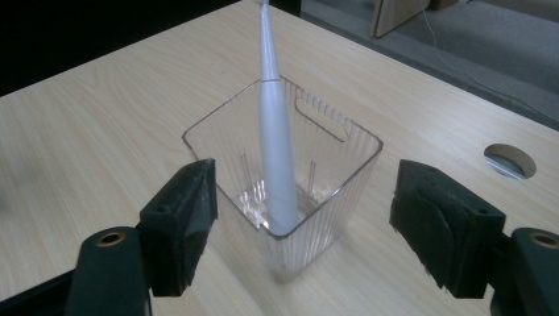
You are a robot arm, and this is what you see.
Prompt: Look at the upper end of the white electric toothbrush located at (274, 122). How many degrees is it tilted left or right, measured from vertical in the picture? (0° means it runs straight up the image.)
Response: 5 deg left

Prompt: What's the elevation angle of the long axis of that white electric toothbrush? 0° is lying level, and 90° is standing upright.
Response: 42 deg

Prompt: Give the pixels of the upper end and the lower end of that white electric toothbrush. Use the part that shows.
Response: (264, 0) and (283, 233)

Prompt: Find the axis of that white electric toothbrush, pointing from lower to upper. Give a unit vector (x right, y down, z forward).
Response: x=-0.08, y=-1.00, z=-0.05

